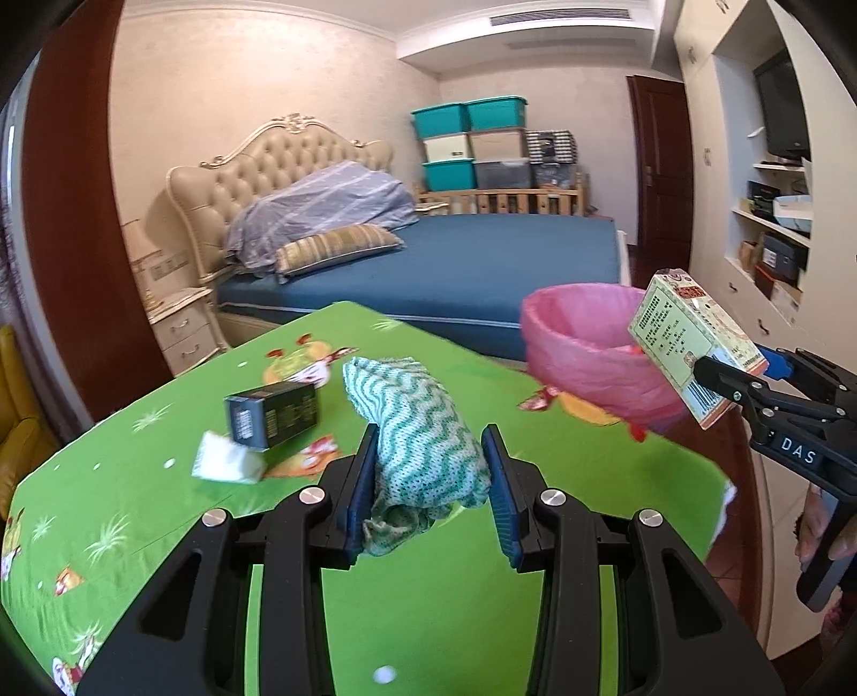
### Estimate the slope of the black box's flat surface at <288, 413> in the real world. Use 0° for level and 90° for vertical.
87 degrees.

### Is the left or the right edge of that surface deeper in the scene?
The right edge.

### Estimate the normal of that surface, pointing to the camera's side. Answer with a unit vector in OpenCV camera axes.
[0.98, 0.03, -0.20]

